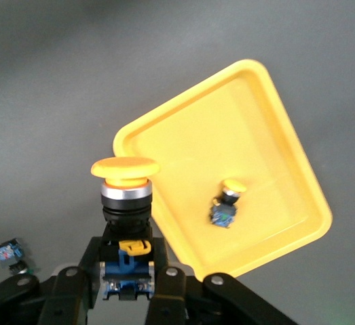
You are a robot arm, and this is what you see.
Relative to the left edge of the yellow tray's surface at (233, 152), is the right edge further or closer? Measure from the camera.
further
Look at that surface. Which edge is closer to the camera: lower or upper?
upper
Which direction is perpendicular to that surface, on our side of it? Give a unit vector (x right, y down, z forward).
[0.10, 0.23, -0.97]
